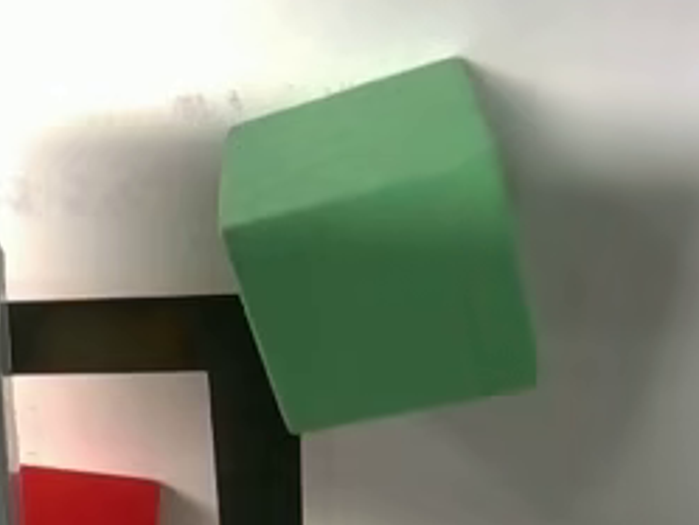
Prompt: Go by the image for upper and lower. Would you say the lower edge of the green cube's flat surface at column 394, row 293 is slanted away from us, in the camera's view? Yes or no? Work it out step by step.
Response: Normal (right, down, forward): x=0.06, y=0.48, z=-0.88
Result: yes

